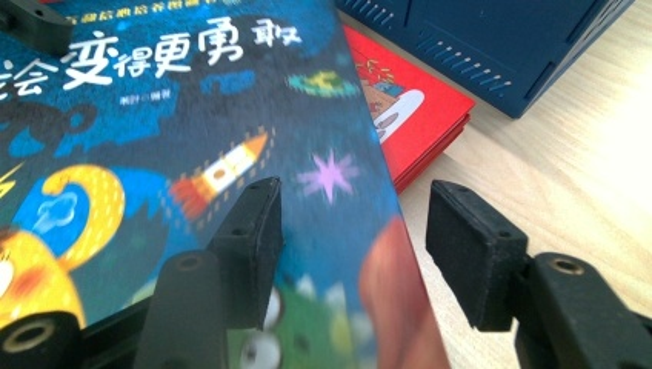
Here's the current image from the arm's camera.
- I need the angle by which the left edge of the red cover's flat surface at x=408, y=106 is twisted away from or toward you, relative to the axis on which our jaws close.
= away by 4 deg
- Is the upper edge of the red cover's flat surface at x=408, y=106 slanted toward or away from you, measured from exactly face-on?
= away
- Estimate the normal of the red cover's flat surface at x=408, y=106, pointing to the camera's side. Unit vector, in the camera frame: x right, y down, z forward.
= x=-0.05, y=-0.48, z=-0.87
